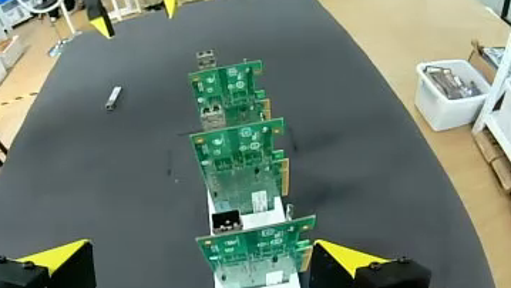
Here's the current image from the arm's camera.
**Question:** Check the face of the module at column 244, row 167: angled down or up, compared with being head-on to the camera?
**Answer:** Down.

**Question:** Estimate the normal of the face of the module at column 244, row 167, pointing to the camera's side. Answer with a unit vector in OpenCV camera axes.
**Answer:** (0.19, 0.72, -0.67)

